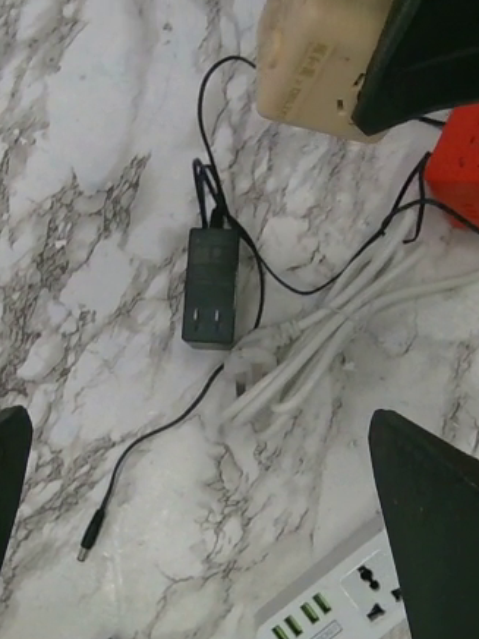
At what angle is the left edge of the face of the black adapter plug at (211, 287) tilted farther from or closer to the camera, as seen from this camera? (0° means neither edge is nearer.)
Farther by 3 degrees

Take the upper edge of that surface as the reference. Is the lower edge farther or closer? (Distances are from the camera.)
Closer

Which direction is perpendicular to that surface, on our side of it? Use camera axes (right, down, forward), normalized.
[0.00, -0.20, -0.98]

